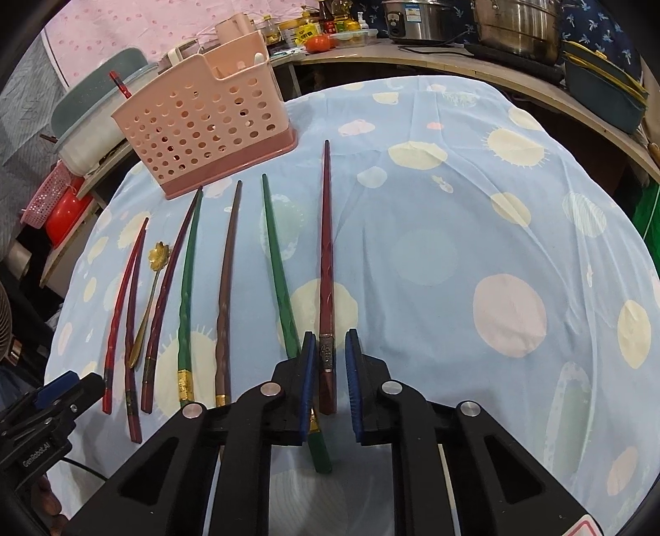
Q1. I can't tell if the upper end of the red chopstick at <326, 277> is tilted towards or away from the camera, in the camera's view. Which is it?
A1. away

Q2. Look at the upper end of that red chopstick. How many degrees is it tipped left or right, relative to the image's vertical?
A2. 0°

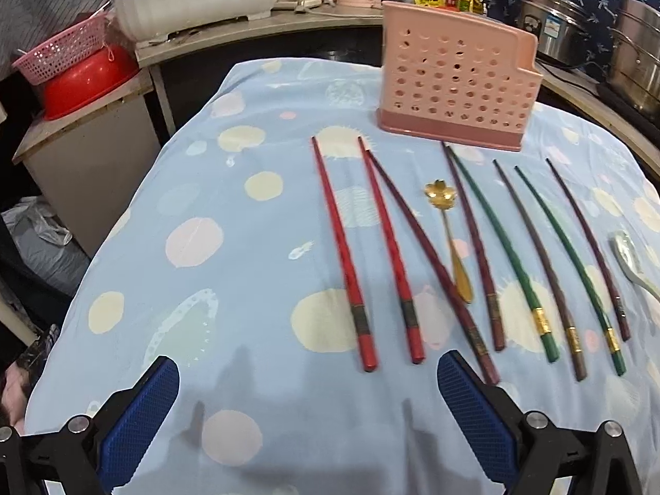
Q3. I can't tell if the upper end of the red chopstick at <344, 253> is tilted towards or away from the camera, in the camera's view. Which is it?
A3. away

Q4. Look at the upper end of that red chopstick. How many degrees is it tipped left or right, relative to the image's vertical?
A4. 14° left

